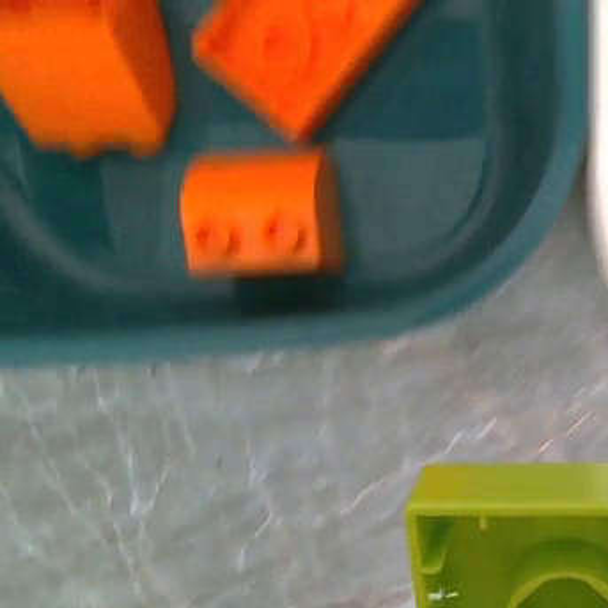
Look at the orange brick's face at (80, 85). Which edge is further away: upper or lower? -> lower
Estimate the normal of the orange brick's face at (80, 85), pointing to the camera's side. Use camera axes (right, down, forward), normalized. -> (-0.03, 0.66, -0.75)
